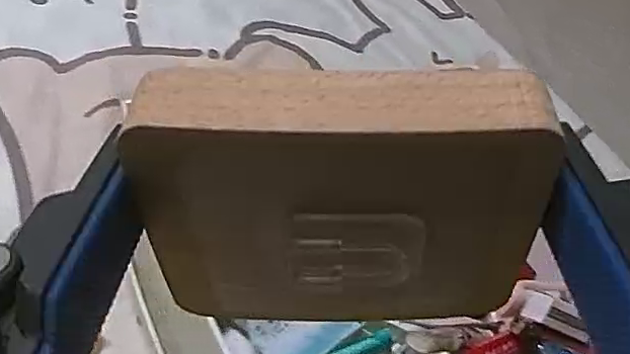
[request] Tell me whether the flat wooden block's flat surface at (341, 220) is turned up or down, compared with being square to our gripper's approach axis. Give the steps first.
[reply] Normal (right, down, forward): x=-0.02, y=0.70, z=-0.71
Fingers: x=0.02, y=-0.56, z=0.83
Result: Down
